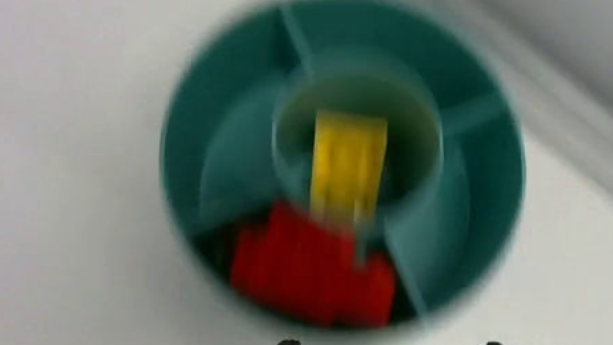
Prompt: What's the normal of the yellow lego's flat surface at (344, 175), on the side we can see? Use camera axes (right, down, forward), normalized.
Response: x=0.08, y=-0.22, z=-0.97

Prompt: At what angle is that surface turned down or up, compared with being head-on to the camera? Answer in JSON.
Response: {"direction": "up", "degrees": 13}

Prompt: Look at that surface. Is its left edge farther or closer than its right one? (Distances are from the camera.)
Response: closer

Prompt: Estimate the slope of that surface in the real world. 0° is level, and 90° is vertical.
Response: 4°

